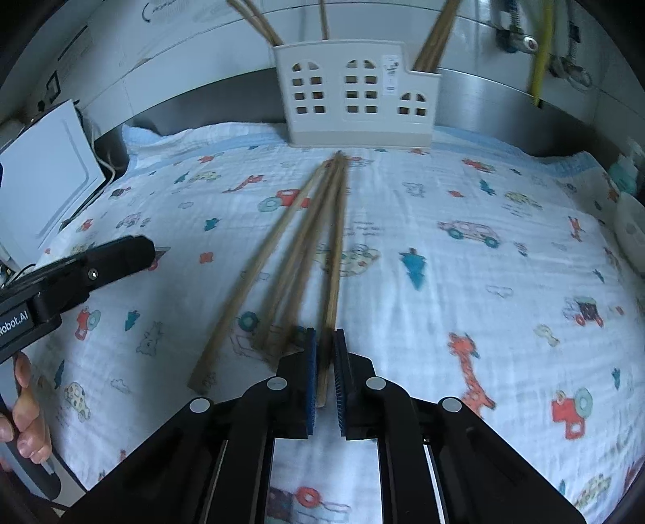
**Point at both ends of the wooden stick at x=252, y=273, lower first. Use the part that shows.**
x=190, y=389 and x=324, y=163

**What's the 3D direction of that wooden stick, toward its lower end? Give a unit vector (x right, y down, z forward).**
[-0.32, 0.74, -0.59]

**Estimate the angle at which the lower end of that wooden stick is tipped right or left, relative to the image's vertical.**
31° left.

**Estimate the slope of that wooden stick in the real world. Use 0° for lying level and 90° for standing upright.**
1°.

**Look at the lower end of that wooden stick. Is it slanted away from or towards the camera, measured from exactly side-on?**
Towards the camera.

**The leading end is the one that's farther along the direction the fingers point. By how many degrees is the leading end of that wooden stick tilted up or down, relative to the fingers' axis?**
40° up.

